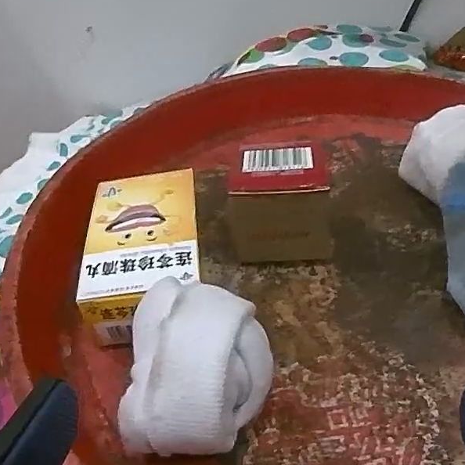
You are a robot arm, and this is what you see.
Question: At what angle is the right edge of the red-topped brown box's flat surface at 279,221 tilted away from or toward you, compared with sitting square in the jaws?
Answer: 1° toward me

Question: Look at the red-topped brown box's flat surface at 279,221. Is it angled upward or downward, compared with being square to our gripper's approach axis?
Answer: downward

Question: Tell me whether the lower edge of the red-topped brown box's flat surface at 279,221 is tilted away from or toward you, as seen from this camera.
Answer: away from me

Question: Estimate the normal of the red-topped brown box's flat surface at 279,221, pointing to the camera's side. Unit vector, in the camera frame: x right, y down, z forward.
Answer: (-0.07, 0.64, -0.76)

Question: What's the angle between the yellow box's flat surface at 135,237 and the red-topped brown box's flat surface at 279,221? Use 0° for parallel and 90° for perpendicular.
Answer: 90°

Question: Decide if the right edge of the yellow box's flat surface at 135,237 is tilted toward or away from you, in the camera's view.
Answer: toward me

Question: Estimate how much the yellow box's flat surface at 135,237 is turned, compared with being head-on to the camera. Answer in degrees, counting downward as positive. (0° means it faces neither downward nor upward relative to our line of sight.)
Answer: -51

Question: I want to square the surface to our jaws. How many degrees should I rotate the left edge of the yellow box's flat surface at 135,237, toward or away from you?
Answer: turn it 3° toward me

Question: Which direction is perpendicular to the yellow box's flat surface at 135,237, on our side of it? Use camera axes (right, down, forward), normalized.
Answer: (-0.09, -0.76, -0.64)

